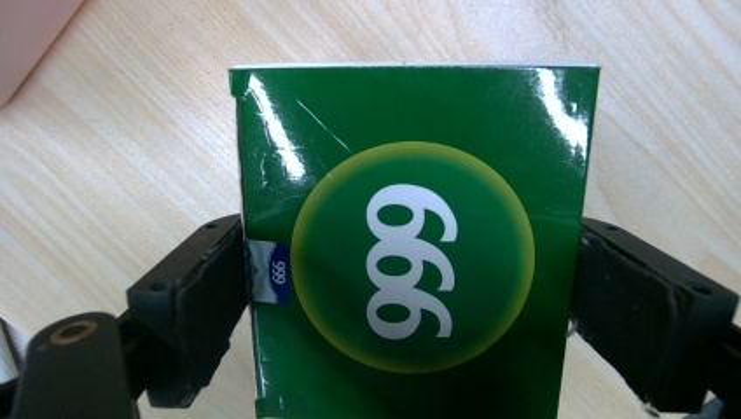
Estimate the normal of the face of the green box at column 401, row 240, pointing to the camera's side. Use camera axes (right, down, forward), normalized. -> (-0.05, 0.22, -0.97)
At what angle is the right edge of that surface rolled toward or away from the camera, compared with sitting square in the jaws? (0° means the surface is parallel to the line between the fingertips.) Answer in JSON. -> {"direction": "toward", "degrees": 4}
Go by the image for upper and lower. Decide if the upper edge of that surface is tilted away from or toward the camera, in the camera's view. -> toward
